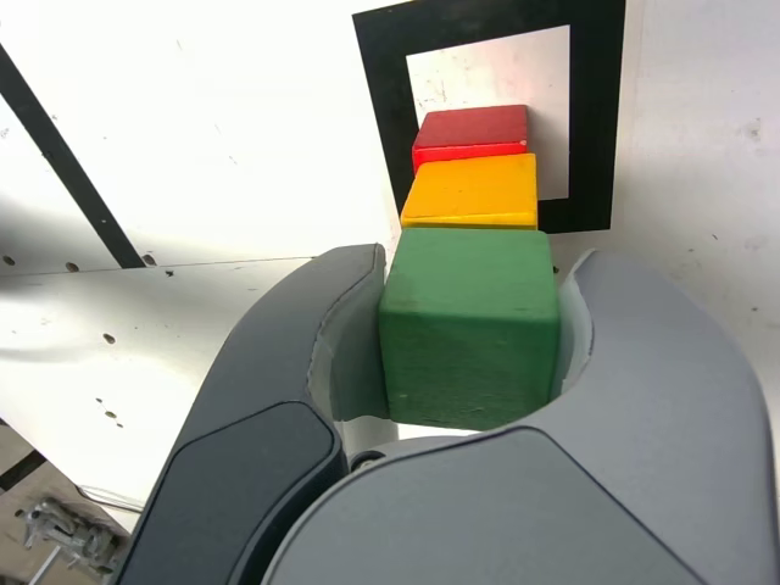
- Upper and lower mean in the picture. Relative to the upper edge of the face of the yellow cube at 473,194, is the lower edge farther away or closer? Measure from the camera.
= closer
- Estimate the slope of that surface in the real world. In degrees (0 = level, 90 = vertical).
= 88 degrees
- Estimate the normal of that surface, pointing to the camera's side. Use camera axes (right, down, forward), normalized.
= x=-0.16, y=-0.76, z=-0.63
